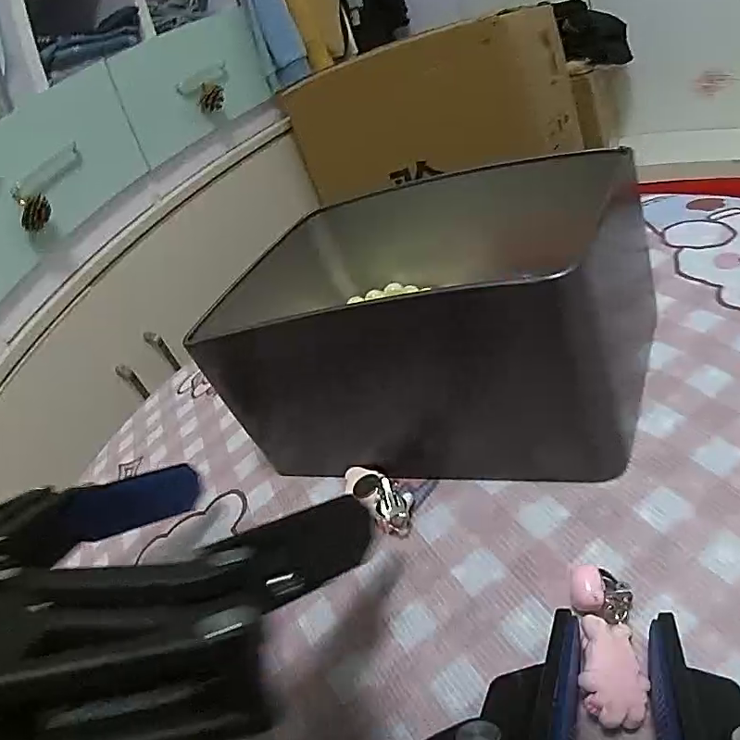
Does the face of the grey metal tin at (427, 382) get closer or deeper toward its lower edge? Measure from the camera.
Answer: deeper
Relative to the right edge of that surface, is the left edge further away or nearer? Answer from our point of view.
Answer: further away
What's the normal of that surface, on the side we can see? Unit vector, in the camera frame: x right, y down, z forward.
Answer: x=-0.42, y=0.65, z=-0.63
